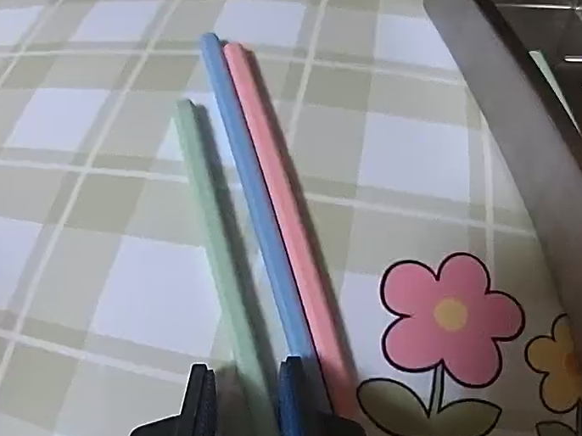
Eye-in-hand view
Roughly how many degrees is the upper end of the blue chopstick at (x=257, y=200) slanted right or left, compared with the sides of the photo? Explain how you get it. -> Ends: upper (x=206, y=33); lower (x=306, y=368)
Result: 17 deg left.
